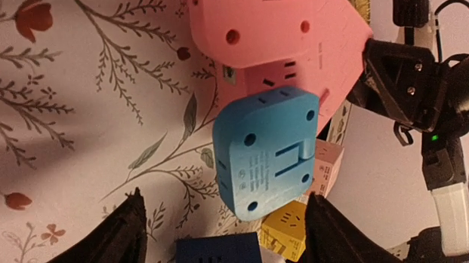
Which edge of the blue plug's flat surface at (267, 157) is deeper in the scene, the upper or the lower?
Lower
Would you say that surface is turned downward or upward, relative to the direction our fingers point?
Up
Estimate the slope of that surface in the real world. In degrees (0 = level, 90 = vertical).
25 degrees
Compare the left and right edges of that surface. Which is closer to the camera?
Left
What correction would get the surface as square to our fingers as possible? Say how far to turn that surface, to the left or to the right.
Turn it left by 27 degrees
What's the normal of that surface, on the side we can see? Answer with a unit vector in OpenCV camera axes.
[0.48, 0.40, -0.78]
